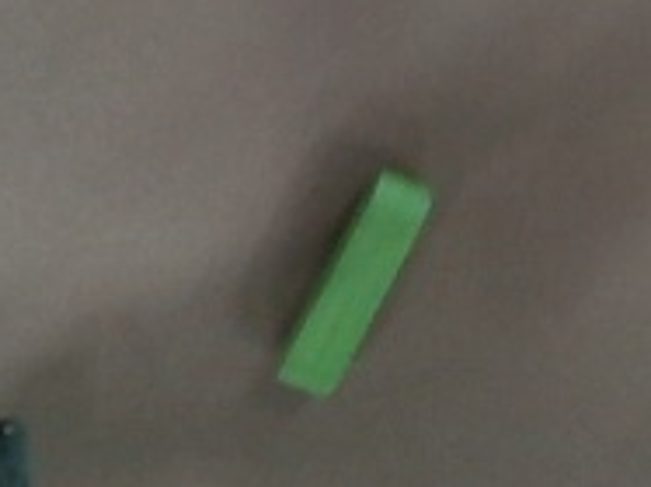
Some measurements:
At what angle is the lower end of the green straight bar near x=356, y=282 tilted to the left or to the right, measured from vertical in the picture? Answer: 27 degrees to the left
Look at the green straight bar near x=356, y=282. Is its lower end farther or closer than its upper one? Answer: Farther
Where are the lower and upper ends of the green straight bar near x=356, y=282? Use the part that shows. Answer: x=298, y=393 and x=411, y=176
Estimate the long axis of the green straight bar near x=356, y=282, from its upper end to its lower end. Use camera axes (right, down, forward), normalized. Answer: (-0.42, 0.83, 0.36)
